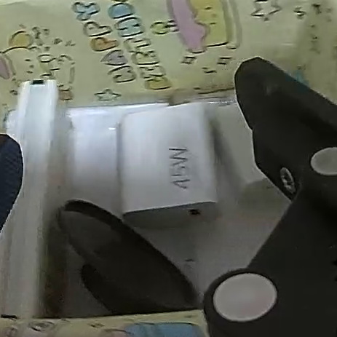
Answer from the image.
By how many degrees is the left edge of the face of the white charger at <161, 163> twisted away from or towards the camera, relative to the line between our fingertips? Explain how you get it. Normal (right, down, forward): x=-0.21, y=-0.42, z=-0.88
Line between the fingertips: x=1.00, y=0.00, z=0.00
Result: 12 degrees away from the camera
